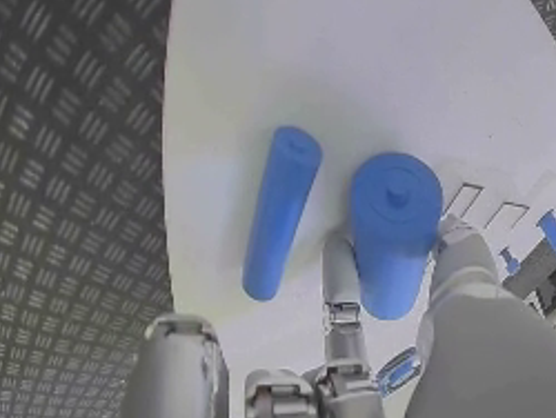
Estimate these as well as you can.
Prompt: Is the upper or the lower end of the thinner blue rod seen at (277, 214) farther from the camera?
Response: The lower end.

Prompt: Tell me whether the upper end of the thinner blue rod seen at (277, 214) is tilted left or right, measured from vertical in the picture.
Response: Right.

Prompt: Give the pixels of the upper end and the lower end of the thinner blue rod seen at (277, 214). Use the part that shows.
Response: (302, 130) and (257, 300)

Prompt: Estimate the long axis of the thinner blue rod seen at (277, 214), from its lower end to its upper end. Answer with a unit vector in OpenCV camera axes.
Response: (0.25, -0.77, -0.59)

